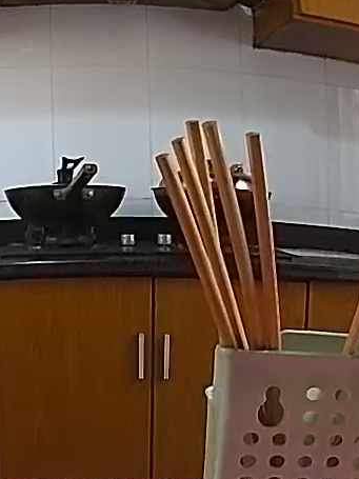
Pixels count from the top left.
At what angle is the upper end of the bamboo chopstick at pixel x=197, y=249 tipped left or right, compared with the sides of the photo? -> left by 19°
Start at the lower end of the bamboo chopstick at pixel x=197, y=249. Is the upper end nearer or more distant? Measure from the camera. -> nearer
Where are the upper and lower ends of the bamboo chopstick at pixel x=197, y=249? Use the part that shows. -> x=162, y=153 and x=230, y=347
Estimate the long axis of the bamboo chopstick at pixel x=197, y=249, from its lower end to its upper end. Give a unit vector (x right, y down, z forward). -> [-0.30, -0.85, -0.43]
